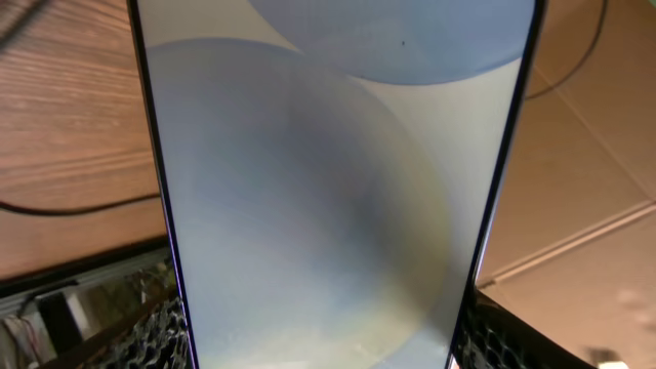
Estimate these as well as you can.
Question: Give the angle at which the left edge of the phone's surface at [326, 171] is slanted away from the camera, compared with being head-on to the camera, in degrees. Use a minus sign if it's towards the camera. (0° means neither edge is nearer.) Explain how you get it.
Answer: Normal (right, down, forward): (-0.02, 0.36, -0.93)
Result: 2

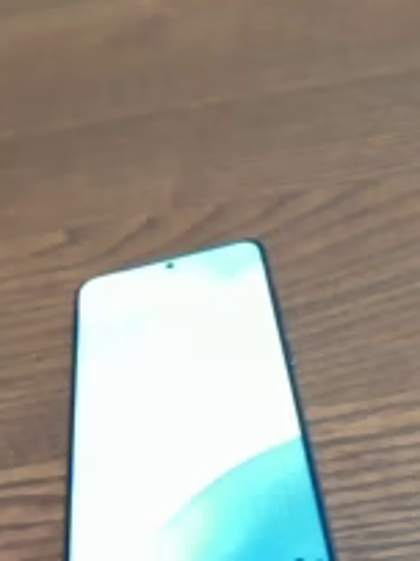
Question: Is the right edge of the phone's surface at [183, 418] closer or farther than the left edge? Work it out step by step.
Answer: Normal (right, down, forward): (-0.21, -0.72, -0.66)
Result: Closer.

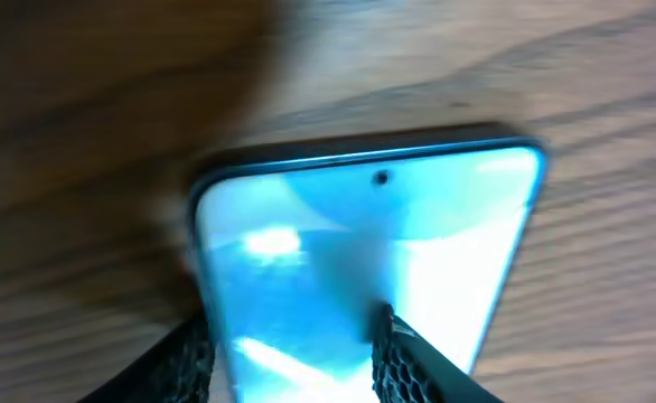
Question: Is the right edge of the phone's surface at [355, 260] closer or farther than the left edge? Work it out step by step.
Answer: Normal (right, down, forward): (0.23, 0.50, -0.83)
Result: Farther.

